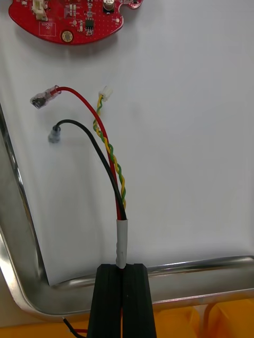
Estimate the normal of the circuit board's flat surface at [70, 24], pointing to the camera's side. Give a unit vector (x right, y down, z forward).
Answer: [0.10, 0.21, -0.97]
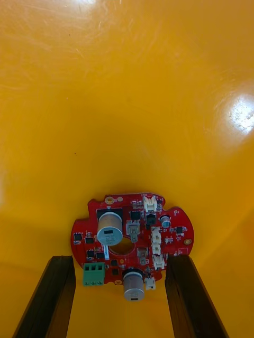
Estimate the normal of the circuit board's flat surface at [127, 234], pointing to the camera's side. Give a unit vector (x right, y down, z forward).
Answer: [0.06, 0.44, -0.89]
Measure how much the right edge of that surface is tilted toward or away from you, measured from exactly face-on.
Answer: 5 deg away.
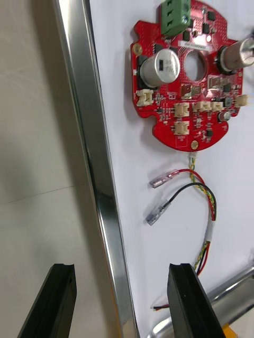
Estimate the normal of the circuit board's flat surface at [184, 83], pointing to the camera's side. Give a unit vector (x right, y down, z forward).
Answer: [0.41, 0.14, -0.90]
